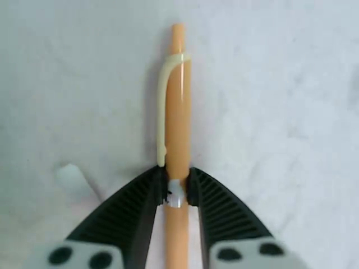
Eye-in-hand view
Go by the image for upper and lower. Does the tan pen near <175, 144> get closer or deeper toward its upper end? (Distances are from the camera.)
closer
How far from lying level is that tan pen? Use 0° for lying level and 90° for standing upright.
4 degrees
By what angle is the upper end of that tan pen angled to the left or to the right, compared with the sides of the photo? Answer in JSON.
{"direction": "left", "degrees": 1}
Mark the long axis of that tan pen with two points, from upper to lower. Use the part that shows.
<173, 24> and <177, 268>
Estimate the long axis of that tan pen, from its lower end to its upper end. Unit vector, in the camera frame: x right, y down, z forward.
(-0.01, -0.98, -0.21)
